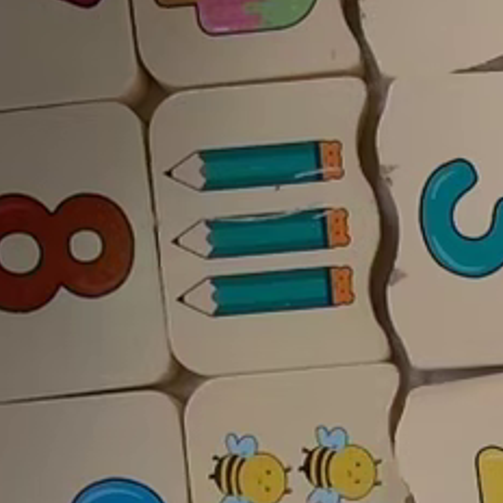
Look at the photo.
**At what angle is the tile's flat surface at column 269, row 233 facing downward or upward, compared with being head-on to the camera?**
upward by 13°

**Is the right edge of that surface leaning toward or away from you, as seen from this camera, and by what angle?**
toward me by 12°

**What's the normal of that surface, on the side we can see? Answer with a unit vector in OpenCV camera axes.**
(-0.22, -0.20, -0.95)

